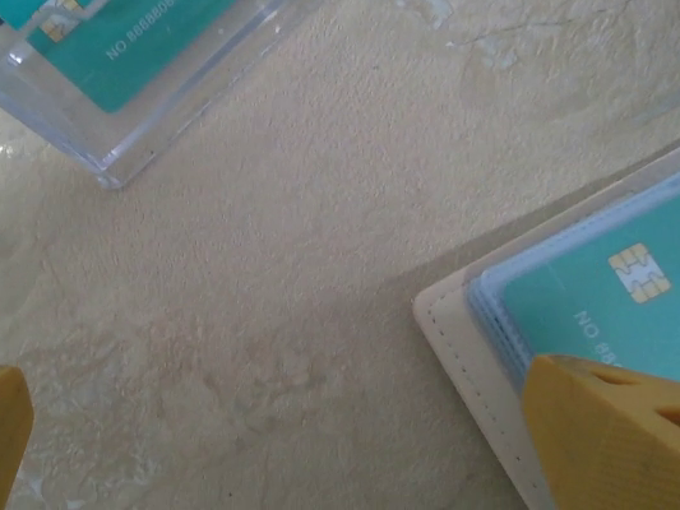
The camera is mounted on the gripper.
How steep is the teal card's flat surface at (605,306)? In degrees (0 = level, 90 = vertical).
2°.

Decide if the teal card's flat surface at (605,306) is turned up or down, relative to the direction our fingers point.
Up.

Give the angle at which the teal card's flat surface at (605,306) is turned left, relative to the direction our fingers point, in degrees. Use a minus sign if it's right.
14

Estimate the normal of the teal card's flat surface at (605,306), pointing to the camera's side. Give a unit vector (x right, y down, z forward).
x=-0.06, y=-0.11, z=-0.99

